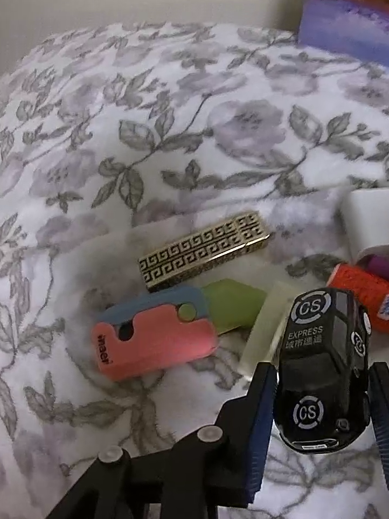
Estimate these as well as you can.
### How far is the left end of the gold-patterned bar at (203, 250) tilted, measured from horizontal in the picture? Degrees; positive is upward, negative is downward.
-24

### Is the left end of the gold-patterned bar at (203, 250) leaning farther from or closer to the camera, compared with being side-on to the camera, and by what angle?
0°.

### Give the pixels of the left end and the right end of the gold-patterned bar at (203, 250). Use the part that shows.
(142, 278) and (266, 224)

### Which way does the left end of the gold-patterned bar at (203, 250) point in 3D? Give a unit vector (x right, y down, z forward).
x=-0.92, y=0.39, z=0.04

